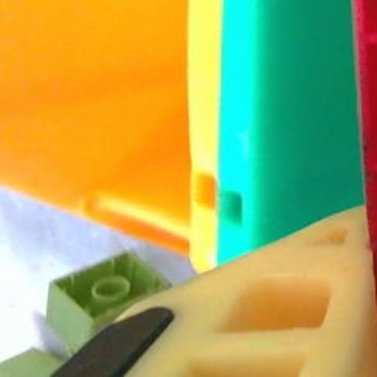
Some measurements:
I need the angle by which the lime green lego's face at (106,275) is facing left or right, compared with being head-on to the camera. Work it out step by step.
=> Normal (right, down, forward): (0.11, -0.87, -0.49)
Result: Right by 5 degrees
